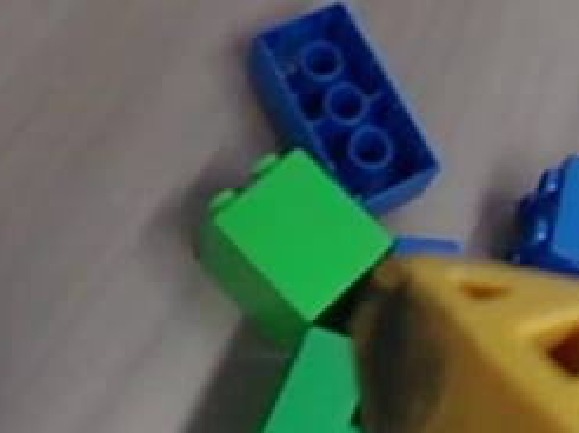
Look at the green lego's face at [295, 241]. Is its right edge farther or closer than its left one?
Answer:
farther
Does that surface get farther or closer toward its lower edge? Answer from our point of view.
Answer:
closer
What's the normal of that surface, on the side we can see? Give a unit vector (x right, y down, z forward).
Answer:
(0.15, -0.36, -0.92)
